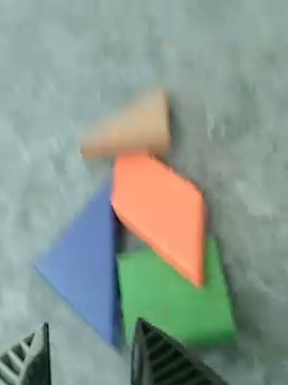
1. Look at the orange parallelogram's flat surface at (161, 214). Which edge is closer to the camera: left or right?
right
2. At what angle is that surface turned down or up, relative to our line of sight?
up by 29°
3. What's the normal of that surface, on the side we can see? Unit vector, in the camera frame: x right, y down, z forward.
(-0.28, -0.51, -0.81)
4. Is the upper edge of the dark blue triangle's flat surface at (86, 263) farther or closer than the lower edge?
farther
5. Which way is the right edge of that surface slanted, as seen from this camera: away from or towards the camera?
towards
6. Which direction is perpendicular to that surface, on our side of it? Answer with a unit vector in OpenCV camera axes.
(-0.20, -0.43, -0.88)
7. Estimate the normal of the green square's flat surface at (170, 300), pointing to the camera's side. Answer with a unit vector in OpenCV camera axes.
(-0.18, -0.50, -0.85)
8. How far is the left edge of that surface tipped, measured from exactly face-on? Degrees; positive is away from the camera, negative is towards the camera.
8
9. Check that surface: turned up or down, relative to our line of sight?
up
